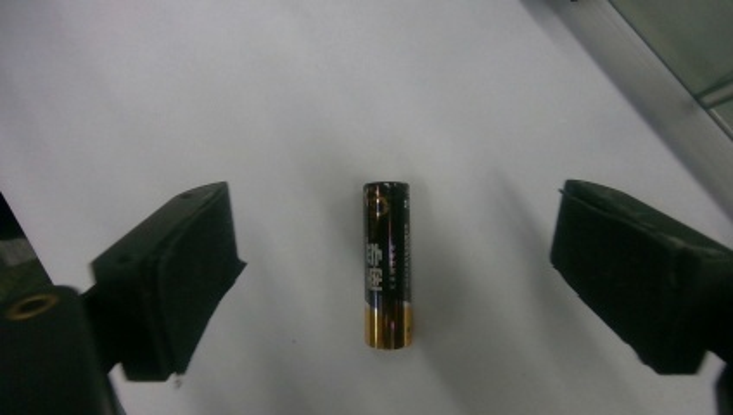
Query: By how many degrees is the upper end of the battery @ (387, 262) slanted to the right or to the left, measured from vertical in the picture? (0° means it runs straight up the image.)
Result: Left by 1 degree
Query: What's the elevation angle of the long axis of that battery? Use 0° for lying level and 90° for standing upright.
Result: 1 degree
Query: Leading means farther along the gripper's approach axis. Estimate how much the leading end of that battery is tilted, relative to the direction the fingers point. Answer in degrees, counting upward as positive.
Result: 70
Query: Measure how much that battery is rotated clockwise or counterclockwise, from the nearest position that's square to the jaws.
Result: CCW by 1 degree
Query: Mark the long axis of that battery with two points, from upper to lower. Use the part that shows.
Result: (386, 182) and (388, 348)
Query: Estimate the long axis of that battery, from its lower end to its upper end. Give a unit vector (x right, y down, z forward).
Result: (-0.01, -1.00, 0.03)
